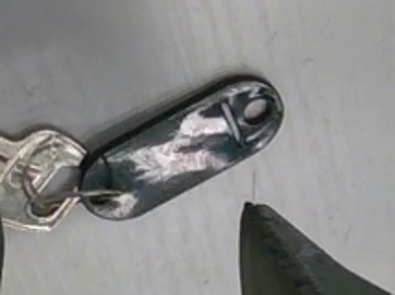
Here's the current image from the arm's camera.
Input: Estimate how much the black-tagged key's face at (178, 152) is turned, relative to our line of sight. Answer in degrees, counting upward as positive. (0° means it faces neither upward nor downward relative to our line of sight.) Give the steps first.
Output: Normal (right, down, forward): x=0.33, y=0.60, z=-0.73
Result: -39
